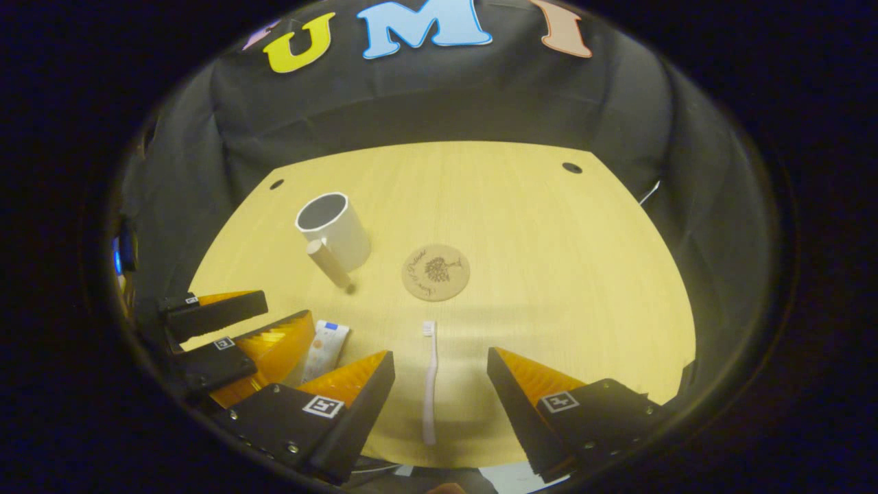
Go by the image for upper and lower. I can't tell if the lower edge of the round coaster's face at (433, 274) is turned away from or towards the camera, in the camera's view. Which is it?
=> towards the camera
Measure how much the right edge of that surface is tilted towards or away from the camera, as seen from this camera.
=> towards the camera by 4°
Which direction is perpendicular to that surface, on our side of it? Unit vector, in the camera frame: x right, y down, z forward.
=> [-0.03, -0.63, -0.78]
